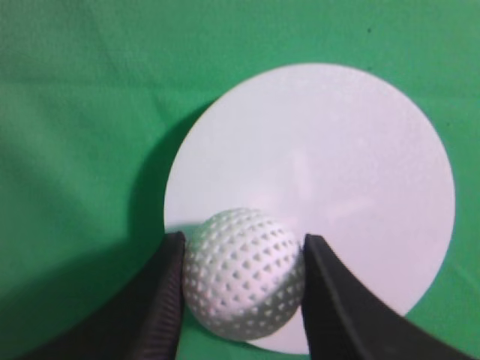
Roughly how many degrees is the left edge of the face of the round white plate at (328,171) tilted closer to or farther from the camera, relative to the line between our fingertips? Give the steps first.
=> Normal (right, down, forward): x=0.01, y=0.16, z=-0.99
Line between the fingertips: x=1.00, y=0.01, z=0.00
Result: 1° closer to the camera.
